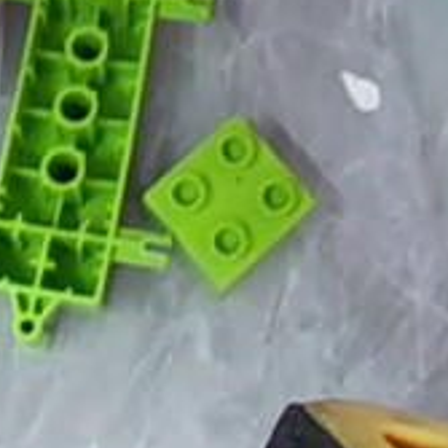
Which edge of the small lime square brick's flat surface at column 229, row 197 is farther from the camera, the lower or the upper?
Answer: The upper edge
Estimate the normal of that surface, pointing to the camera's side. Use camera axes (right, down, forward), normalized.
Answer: x=0.06, y=-0.22, z=-0.97
